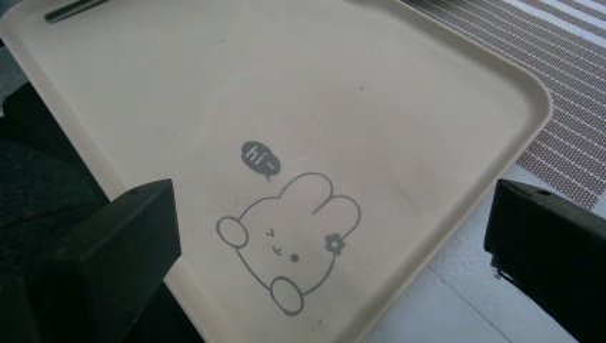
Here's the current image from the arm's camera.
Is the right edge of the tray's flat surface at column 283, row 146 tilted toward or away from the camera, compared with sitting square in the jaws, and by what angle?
2° toward the camera
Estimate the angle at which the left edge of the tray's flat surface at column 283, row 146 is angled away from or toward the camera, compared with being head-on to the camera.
5° away from the camera
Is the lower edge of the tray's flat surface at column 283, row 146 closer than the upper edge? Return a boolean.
true
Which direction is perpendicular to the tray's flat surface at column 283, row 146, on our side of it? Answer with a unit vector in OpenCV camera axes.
x=-0.02, y=-0.48, z=-0.88
